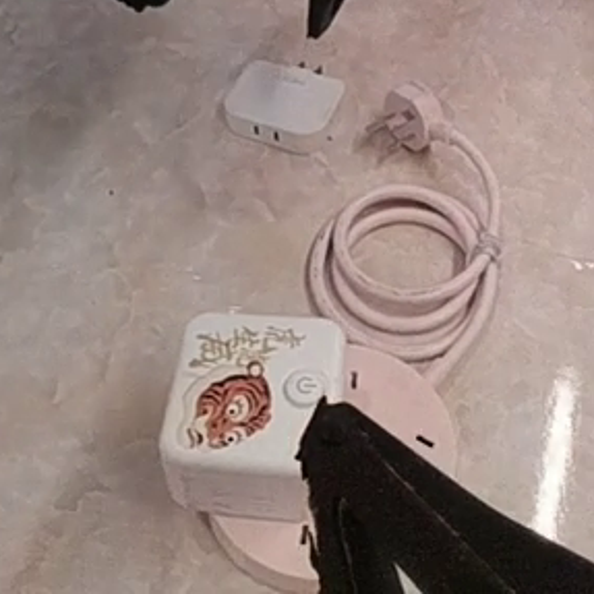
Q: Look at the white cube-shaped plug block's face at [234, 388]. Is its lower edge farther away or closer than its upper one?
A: Closer
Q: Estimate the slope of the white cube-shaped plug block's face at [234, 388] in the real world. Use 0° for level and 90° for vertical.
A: 2°
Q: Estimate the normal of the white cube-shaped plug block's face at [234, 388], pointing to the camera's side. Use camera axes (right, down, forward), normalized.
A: (0.03, -0.53, -0.85)
